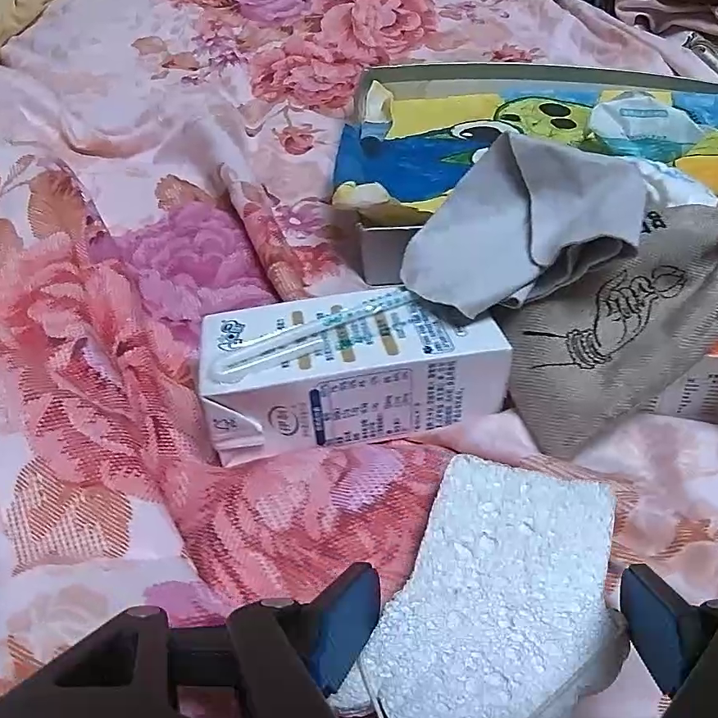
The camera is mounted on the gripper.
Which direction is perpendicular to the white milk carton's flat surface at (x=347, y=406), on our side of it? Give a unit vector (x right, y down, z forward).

x=0.15, y=0.50, z=-0.85

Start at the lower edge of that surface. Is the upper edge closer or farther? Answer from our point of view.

closer

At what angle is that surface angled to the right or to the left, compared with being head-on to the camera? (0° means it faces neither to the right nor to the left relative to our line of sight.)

right by 10°

